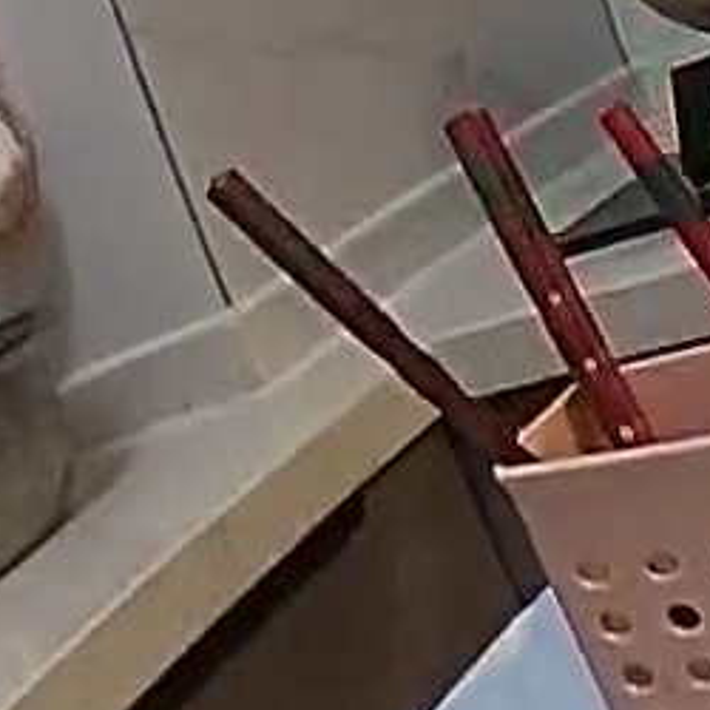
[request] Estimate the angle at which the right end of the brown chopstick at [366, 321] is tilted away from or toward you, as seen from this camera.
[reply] Away by 11 degrees
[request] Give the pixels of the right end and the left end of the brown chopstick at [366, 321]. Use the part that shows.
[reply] [521, 464] and [213, 177]
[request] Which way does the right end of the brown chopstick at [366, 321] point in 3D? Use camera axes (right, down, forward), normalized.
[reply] (0.73, 0.65, 0.19)
